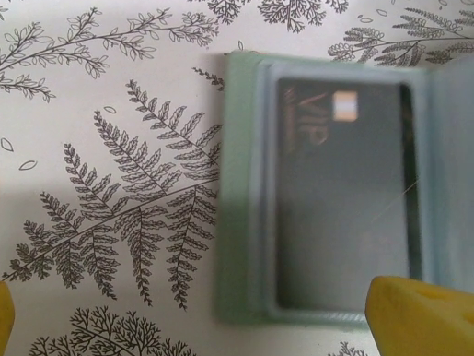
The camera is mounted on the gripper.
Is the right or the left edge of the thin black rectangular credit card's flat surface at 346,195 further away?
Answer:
the right edge
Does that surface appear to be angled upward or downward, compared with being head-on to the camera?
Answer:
upward
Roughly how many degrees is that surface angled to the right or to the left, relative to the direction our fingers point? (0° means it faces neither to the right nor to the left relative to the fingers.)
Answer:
to the right by 5 degrees
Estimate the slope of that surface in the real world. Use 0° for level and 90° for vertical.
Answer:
3 degrees
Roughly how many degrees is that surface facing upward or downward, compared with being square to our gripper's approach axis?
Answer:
upward by 39 degrees
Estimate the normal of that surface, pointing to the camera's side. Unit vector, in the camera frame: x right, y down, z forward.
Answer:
[0.20, -0.19, -0.96]
